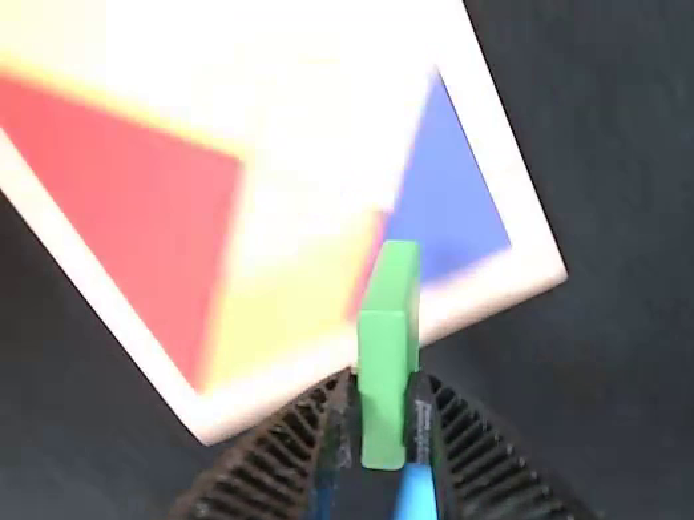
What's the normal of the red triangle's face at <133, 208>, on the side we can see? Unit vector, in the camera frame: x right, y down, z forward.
x=-0.05, y=0.33, z=-0.94
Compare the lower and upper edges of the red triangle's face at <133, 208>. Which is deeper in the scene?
lower
